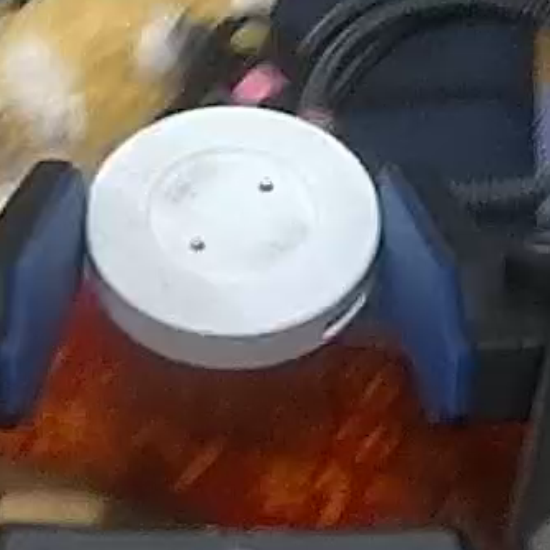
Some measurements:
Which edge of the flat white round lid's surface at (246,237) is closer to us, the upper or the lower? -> The lower edge.
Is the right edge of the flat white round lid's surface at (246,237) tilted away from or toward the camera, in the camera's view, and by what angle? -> Toward the camera by 4 deg.
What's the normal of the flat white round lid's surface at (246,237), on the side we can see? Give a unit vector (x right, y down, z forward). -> [-0.04, -0.50, -0.86]
